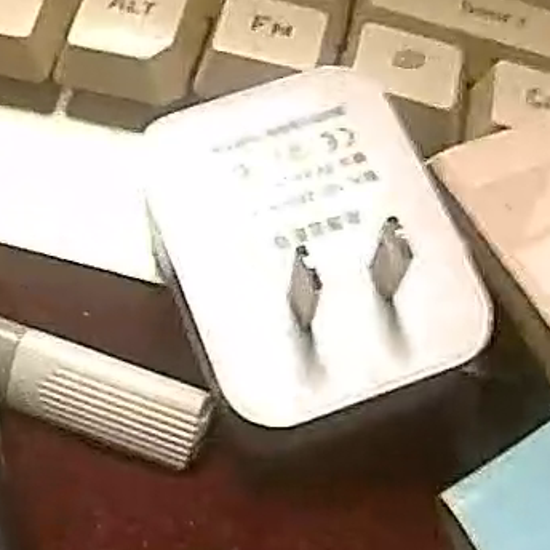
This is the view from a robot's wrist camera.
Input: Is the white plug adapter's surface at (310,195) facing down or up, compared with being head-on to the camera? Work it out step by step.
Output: Normal (right, down, forward): (0.04, -0.39, -0.92)
Result: up
